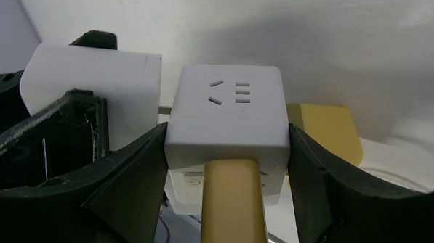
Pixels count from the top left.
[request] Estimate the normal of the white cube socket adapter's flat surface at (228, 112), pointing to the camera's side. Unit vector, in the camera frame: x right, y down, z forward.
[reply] [-0.02, -0.65, -0.76]
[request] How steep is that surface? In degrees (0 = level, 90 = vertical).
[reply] 85°
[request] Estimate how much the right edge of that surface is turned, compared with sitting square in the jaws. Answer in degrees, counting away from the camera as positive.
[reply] 3
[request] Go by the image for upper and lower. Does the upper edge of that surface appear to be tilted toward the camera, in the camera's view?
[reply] no
